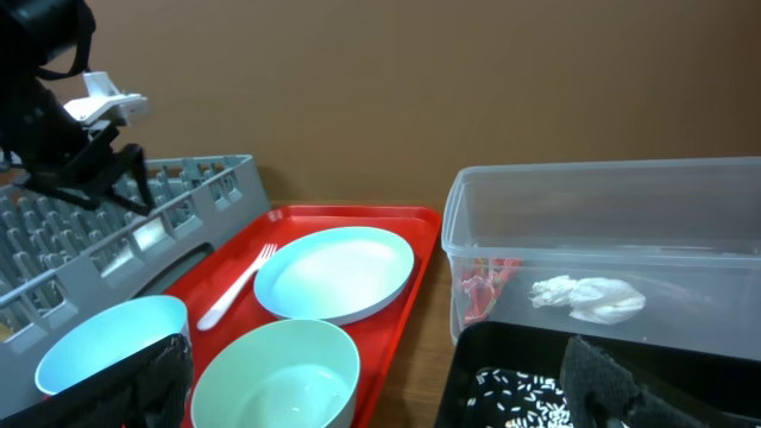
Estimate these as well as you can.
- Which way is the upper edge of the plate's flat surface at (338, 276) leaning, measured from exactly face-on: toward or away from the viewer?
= Away
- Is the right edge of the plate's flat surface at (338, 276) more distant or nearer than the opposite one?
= Nearer
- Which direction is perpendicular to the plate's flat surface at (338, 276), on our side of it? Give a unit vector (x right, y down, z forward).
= x=-0.14, y=-0.88, z=-0.45
